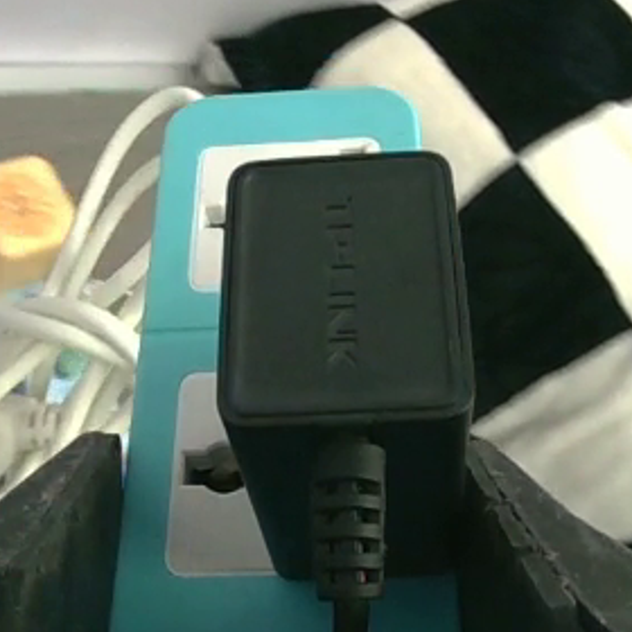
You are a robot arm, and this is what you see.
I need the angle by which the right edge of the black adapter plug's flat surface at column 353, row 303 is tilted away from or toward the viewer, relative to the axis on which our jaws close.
toward the viewer by 6 degrees
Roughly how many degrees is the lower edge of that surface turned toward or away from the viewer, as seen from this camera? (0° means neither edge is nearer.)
toward the viewer by 29 degrees
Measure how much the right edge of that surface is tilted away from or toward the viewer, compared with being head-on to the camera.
toward the viewer by 3 degrees
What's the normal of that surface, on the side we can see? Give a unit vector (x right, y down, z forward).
(-0.08, -0.48, -0.87)
